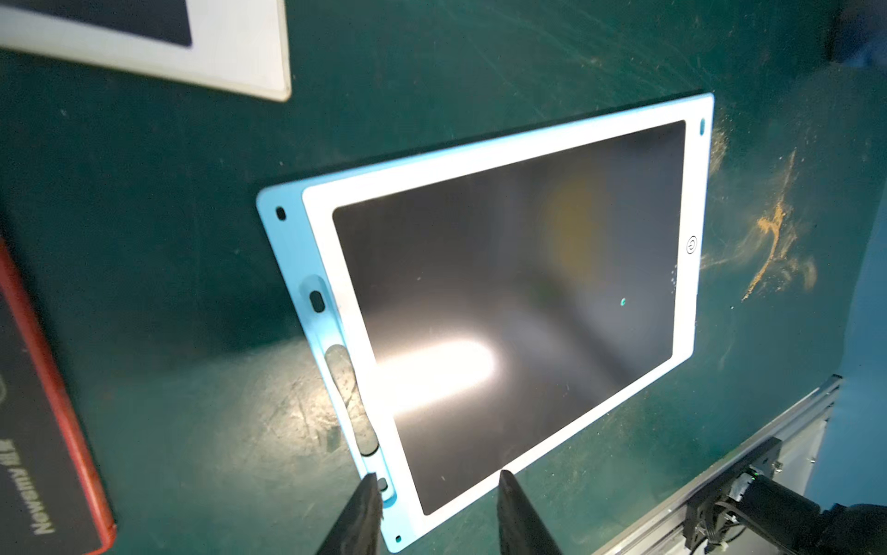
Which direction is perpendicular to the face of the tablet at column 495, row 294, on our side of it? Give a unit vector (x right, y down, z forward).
[0.43, 0.21, -0.88]

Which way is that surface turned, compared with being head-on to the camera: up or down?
down

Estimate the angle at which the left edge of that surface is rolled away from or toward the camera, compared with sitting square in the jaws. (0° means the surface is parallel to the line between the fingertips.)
24 degrees toward

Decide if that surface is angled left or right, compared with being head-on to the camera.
right

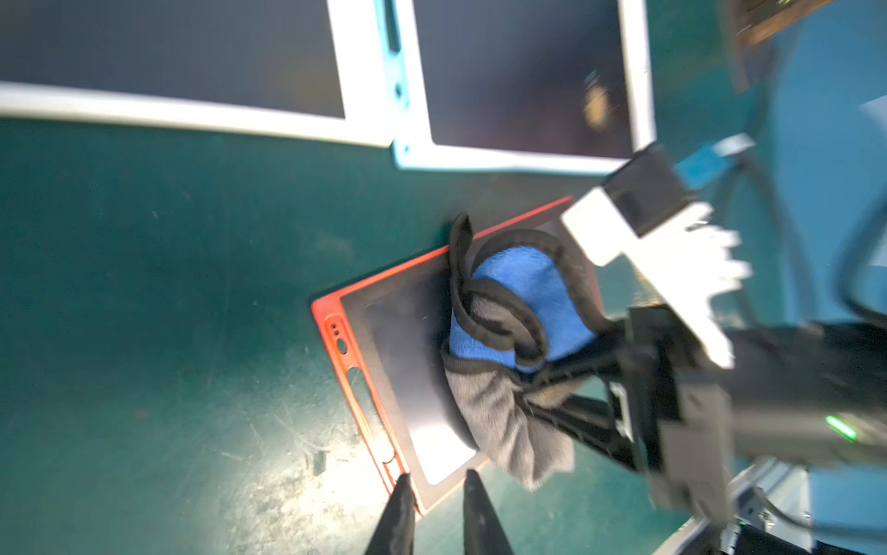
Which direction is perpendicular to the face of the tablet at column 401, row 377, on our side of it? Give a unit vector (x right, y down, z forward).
[0.46, -0.04, -0.89]

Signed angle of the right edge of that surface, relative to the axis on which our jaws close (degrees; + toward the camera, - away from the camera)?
-27

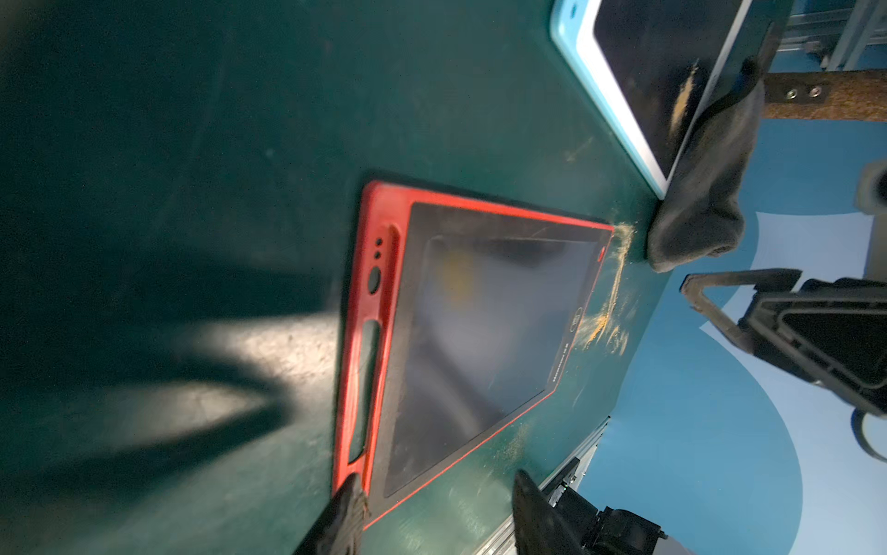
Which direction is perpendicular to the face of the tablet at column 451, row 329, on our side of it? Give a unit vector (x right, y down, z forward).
[0.68, 0.36, -0.64]

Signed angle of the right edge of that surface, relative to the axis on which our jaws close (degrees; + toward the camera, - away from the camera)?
-42

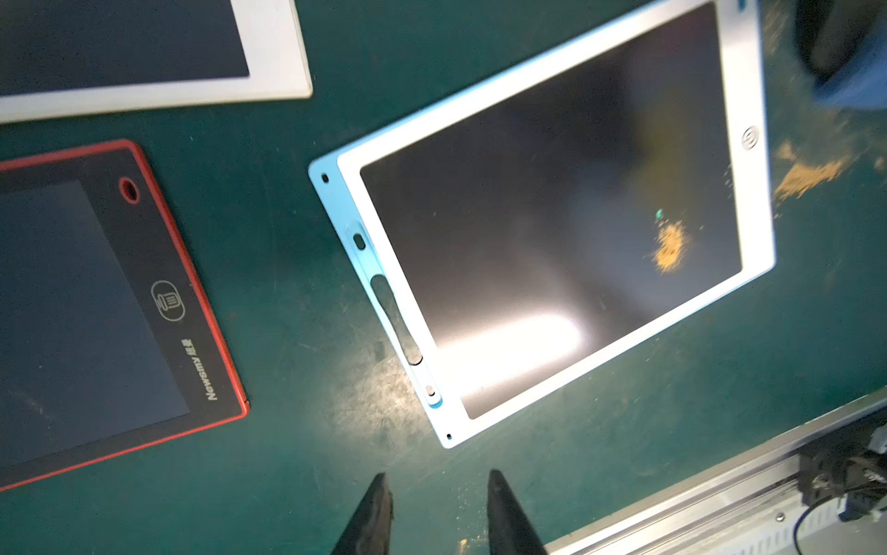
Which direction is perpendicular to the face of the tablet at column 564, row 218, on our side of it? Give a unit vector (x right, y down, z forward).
[0.20, 0.20, -0.96]

